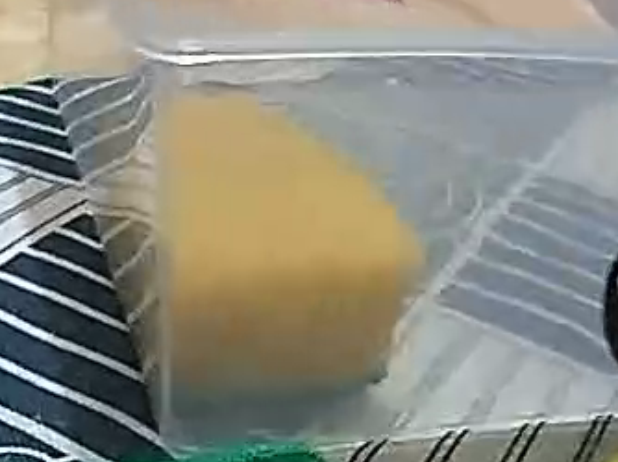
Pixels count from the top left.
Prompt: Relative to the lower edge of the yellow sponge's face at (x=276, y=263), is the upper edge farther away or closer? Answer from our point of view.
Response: Closer.

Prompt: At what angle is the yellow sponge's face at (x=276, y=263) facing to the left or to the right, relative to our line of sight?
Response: Right by 15°.

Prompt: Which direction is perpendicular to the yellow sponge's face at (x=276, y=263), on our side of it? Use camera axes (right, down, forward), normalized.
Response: [0.23, 0.57, -0.79]

